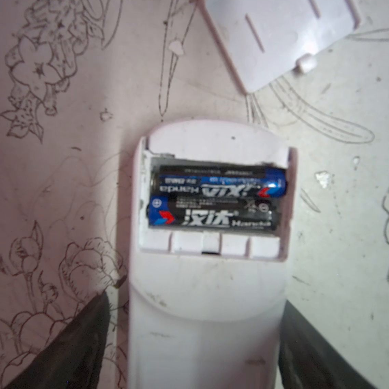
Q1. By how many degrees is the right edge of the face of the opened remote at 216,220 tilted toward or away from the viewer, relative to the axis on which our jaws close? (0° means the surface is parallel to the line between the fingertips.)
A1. 0°

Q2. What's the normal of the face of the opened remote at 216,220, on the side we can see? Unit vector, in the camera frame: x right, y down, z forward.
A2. [0.03, 0.02, -1.00]

